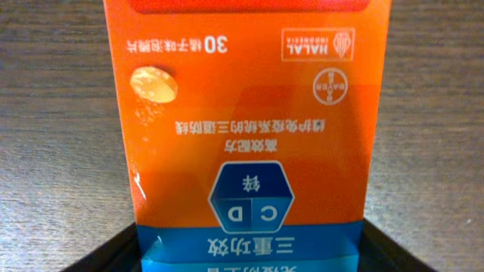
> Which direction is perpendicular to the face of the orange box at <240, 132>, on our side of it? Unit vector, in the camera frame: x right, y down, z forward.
(0.02, 0.20, -0.98)
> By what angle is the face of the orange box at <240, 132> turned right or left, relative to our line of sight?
1° right
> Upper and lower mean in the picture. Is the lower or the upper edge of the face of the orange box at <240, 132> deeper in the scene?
Lower
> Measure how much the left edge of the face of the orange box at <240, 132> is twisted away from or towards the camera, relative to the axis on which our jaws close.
1° towards
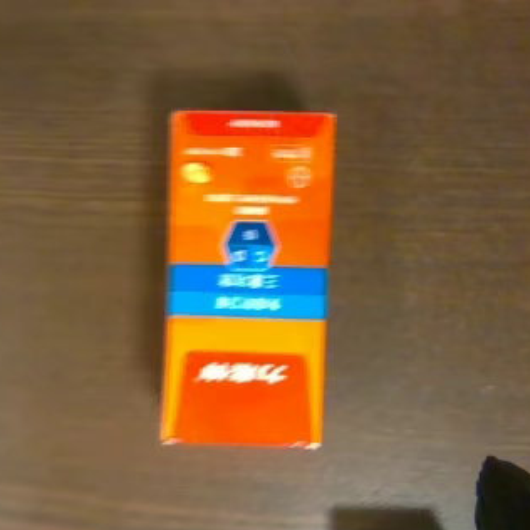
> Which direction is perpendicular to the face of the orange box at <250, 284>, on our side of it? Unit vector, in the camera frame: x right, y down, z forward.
(0.10, -0.06, -0.99)
